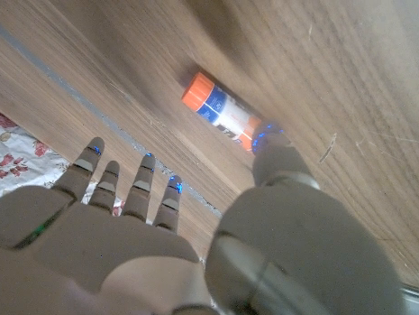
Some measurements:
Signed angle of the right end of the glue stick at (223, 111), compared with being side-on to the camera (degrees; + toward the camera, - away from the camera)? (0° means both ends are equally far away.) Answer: -18
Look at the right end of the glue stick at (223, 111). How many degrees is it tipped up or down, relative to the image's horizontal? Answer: Down by 37°
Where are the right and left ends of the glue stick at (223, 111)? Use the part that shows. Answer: (259, 139) and (188, 85)
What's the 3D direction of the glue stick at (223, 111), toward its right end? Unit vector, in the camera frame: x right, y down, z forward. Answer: (0.77, 0.52, 0.36)
